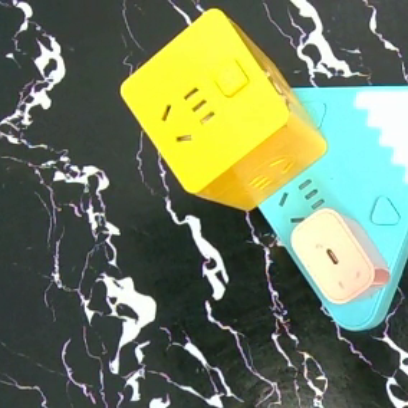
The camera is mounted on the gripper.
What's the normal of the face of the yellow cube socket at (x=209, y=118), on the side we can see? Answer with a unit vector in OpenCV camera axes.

x=-0.47, y=-0.11, z=-0.88

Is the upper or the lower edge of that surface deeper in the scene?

the upper edge

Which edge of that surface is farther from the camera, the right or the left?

the left edge

